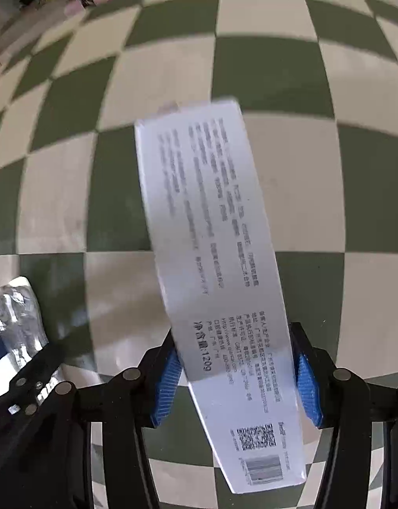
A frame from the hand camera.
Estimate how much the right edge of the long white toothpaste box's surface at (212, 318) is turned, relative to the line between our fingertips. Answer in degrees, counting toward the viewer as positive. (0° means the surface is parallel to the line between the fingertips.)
-3
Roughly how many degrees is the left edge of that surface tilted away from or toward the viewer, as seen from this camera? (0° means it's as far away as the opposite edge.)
3° away.
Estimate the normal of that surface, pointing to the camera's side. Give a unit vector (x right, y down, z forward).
(-0.11, 0.00, -0.99)
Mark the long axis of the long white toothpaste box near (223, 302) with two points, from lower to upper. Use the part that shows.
(269, 493) and (187, 105)
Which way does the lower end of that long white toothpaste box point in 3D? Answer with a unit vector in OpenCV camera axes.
(0.20, 0.98, -0.02)
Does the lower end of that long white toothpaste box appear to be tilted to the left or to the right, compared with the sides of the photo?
Right.
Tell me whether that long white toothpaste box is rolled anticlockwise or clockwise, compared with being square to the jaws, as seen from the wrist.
Anticlockwise.
